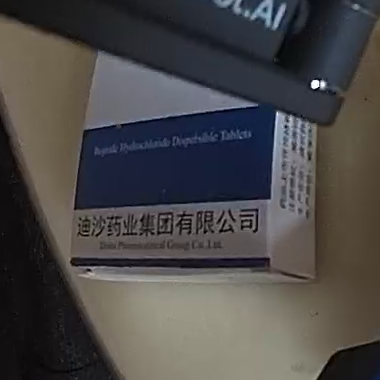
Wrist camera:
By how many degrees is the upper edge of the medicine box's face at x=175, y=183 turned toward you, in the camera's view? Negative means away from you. -15
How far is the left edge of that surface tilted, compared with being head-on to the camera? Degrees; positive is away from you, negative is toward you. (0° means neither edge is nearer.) 39
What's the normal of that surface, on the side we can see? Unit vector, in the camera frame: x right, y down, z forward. [-0.60, -0.20, -0.78]
